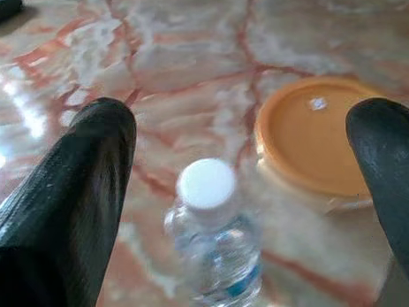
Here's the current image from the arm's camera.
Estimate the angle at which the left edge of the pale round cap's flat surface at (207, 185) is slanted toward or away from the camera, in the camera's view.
5 degrees away from the camera.

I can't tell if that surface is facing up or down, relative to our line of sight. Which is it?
Up.

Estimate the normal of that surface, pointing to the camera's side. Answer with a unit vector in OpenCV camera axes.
[-0.08, -0.59, -0.80]

